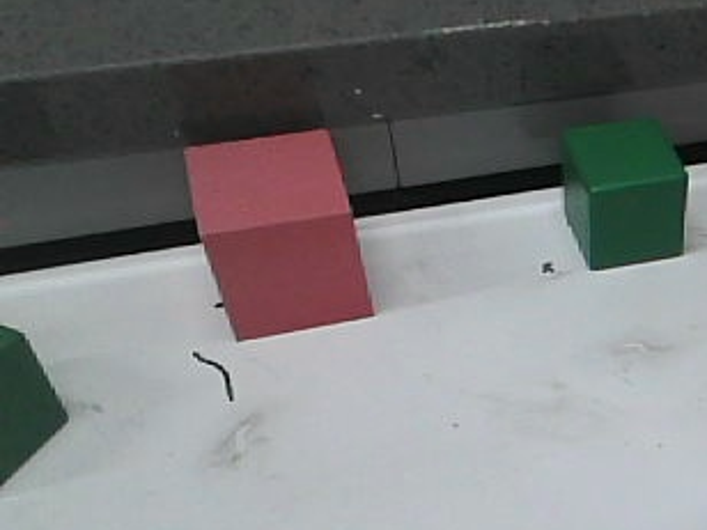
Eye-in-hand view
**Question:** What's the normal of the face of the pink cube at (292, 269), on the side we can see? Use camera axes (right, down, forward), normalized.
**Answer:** [0.16, 0.65, -0.75]

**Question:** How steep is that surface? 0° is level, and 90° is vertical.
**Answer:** 89°

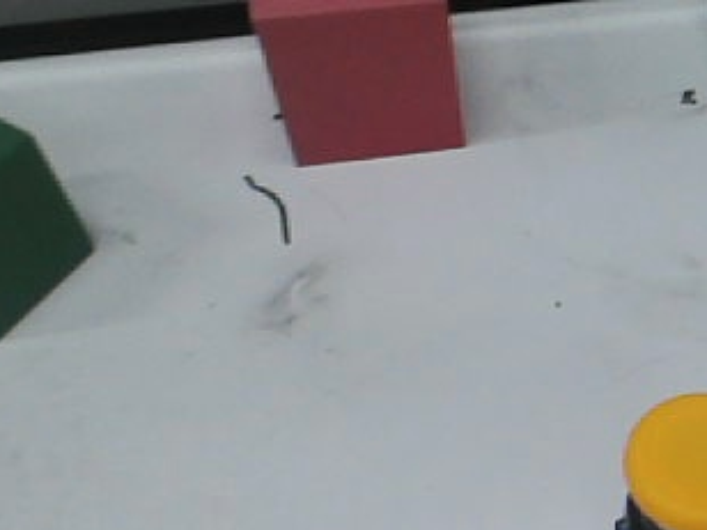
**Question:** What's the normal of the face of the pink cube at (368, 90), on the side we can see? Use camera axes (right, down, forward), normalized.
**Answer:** [0.09, 0.76, -0.64]

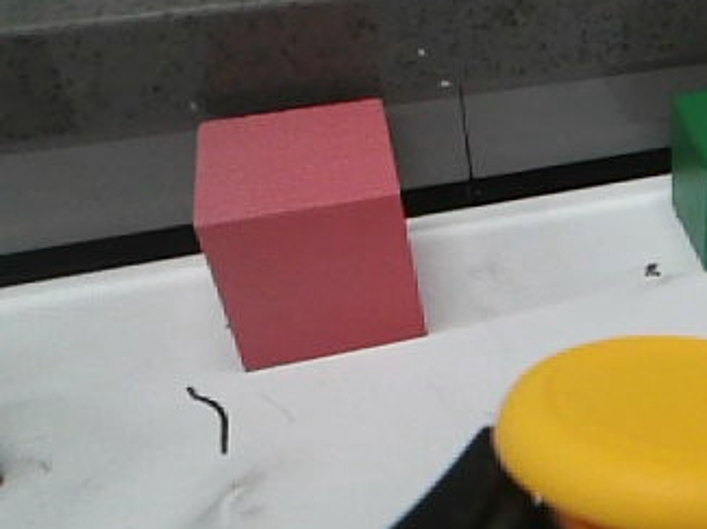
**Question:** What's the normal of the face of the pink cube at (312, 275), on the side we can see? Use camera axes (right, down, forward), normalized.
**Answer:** [0.09, 0.60, -0.79]

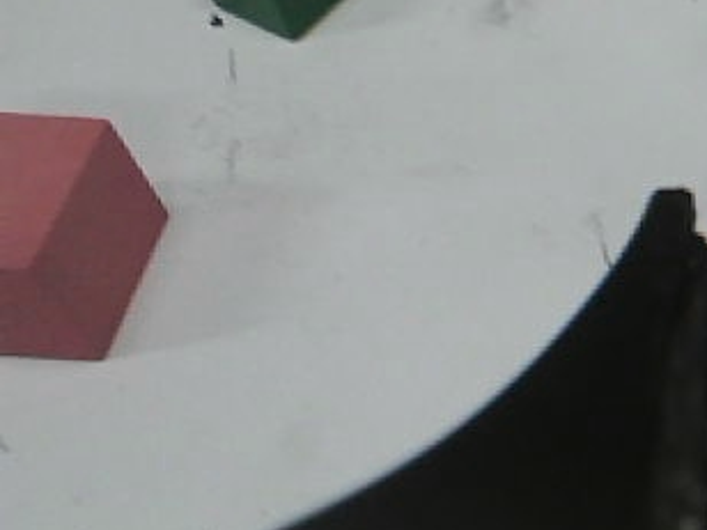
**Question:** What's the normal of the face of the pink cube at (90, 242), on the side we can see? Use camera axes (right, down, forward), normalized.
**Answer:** [0.94, 0.07, -0.34]

